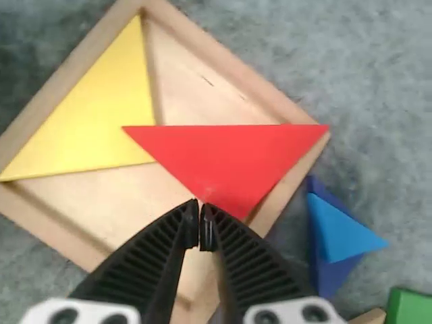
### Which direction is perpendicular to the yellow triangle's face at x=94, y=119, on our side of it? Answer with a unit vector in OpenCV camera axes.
[0.12, -0.04, -0.99]

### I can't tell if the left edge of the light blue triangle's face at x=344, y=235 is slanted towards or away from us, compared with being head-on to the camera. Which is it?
Towards

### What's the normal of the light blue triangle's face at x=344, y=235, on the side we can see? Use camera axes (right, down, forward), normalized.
[0.15, -0.07, -0.99]

